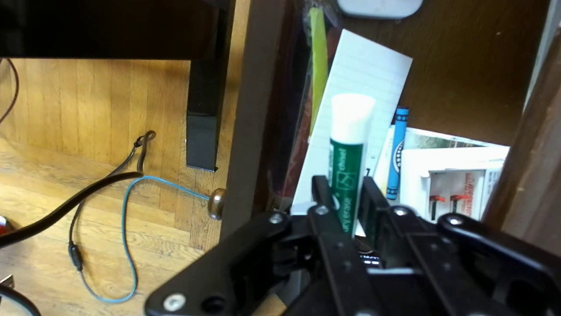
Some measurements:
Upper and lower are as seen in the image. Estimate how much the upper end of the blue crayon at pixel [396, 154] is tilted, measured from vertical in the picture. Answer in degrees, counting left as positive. -7
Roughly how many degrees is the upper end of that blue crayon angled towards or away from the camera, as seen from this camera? Towards by 12 degrees
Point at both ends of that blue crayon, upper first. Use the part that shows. [402, 107] and [391, 199]
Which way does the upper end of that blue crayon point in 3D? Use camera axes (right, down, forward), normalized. [0.03, -0.97, -0.23]
